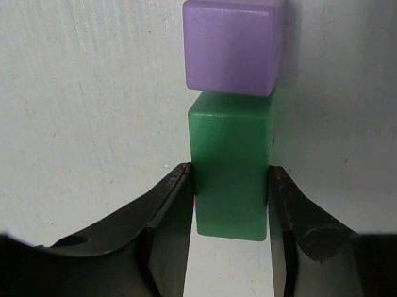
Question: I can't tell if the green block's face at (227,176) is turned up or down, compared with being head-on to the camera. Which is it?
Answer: down

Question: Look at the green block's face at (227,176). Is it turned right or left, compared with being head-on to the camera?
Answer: left

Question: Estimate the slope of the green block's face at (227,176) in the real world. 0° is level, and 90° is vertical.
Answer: 4 degrees

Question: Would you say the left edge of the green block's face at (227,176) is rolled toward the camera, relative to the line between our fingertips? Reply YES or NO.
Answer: NO

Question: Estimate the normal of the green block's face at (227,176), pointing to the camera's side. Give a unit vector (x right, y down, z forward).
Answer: x=-0.26, y=0.46, z=-0.85

